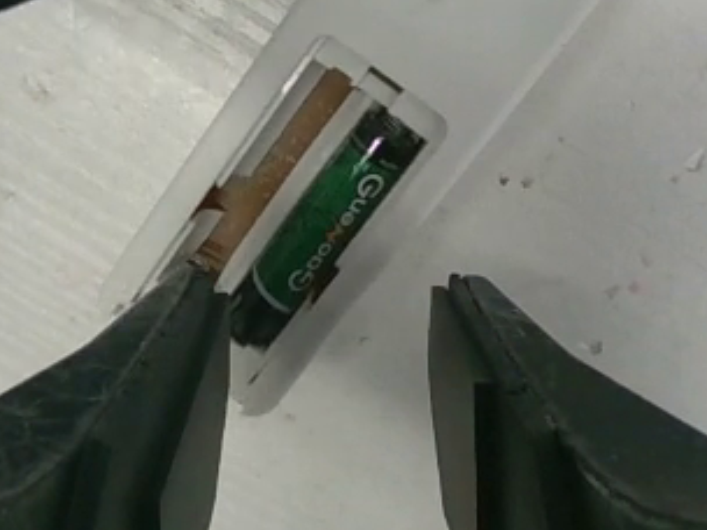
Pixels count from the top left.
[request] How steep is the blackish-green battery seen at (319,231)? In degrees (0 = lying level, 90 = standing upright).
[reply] 4 degrees
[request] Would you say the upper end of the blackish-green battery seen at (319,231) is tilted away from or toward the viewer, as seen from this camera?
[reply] toward the viewer
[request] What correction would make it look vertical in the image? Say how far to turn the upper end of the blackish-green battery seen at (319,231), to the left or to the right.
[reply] turn it 37 degrees to the left
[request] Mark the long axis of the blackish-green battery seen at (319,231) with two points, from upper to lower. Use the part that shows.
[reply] (399,122) and (237,341)
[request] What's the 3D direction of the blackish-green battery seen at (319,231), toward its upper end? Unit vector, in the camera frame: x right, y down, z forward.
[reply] [0.58, -0.75, -0.32]
